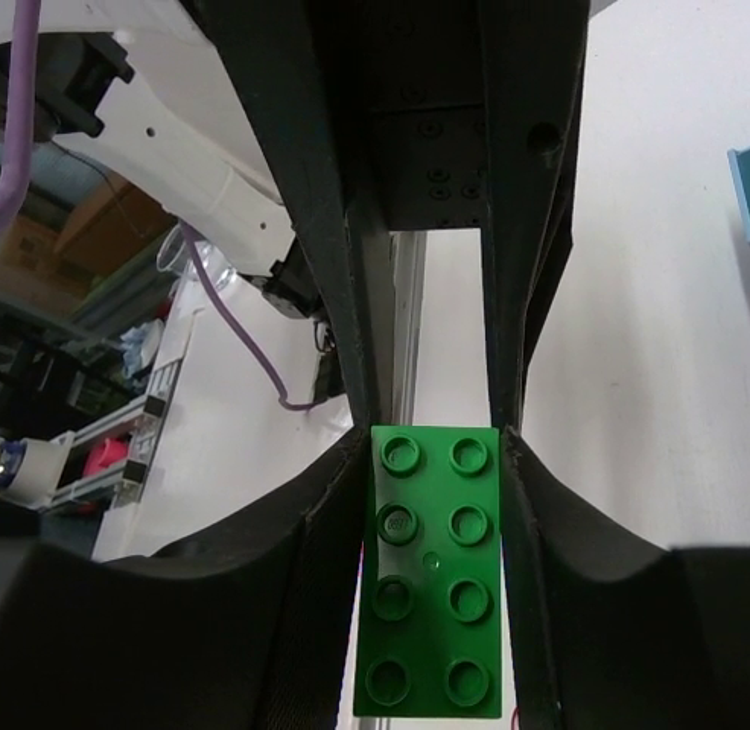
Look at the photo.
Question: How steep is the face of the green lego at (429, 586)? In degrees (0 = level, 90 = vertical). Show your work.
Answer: Normal (right, down, forward): (-0.12, -0.37, -0.92)
Up: (-0.70, -0.41, -0.58)
Result: 40 deg

